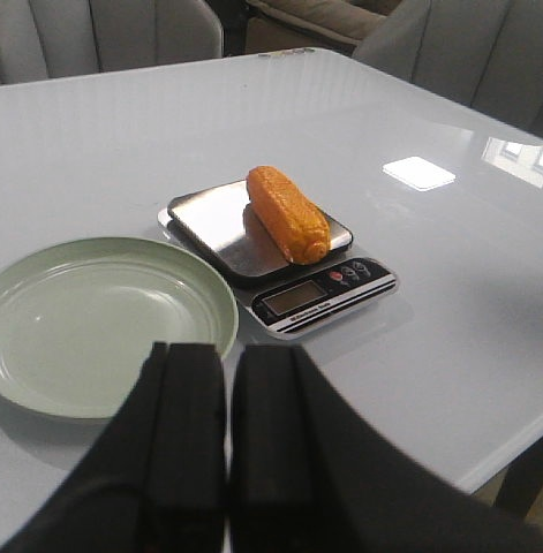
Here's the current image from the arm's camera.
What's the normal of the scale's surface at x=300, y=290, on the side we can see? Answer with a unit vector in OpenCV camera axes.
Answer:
(0.20, -0.73, -0.65)
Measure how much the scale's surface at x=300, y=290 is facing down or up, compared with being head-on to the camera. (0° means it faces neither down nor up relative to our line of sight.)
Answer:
47° up.
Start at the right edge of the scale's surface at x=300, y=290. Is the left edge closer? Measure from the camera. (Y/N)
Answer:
Y
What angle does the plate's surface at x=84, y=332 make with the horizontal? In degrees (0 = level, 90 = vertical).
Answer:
2°.
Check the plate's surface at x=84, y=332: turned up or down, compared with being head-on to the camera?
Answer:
Up.
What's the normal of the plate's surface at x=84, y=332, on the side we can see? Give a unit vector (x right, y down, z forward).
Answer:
(0.17, -0.78, -0.60)
